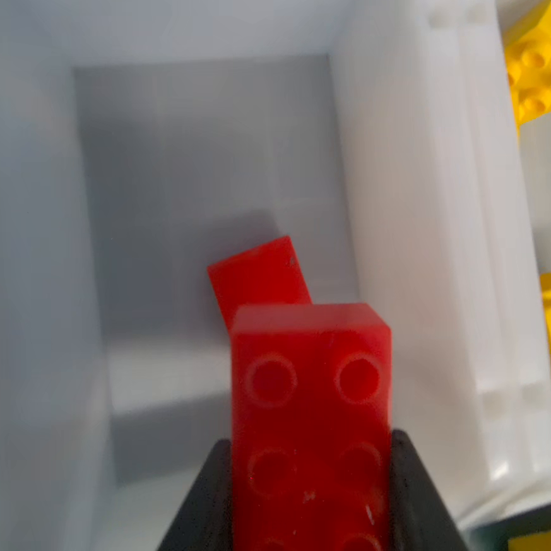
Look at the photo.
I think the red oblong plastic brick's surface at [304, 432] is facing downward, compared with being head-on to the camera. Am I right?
yes
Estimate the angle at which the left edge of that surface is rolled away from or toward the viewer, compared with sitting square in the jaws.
1 deg toward the viewer
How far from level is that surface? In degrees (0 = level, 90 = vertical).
9 deg
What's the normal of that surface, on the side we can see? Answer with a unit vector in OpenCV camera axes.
[-0.05, 0.14, -0.99]
